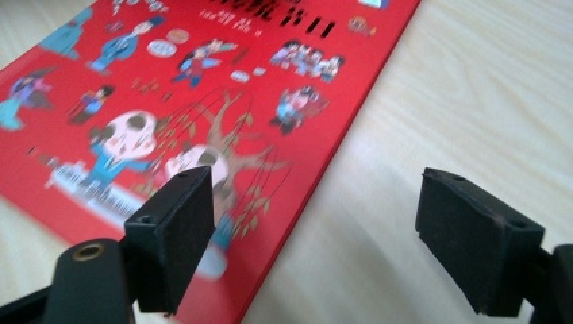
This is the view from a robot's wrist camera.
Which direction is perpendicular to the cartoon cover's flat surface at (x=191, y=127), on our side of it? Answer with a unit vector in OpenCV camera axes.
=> x=0.00, y=-0.45, z=-0.90
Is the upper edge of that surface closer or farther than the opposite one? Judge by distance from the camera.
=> farther
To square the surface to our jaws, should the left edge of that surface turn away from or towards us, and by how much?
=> 0°
